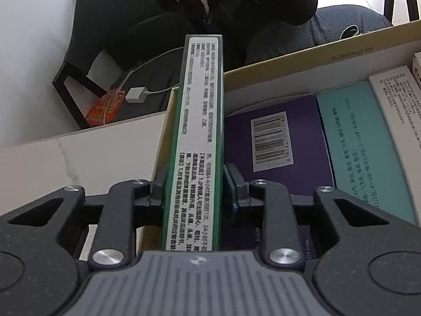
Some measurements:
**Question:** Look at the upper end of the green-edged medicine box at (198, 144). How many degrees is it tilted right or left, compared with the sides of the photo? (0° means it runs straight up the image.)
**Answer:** 5° right

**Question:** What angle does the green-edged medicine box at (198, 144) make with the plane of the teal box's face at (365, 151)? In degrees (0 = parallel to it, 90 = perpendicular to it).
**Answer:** 0°

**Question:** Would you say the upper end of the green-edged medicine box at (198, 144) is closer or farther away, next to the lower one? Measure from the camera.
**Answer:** Farther away

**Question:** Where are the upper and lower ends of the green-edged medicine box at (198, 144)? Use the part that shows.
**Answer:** (207, 34) and (188, 252)

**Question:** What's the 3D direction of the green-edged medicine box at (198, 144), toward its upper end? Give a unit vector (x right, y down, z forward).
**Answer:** (0.05, -0.85, 0.53)

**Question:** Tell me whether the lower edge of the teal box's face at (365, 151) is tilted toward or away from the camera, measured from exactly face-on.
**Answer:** Toward

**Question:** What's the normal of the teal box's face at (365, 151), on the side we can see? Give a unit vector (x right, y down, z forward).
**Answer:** (-0.40, -0.49, -0.77)

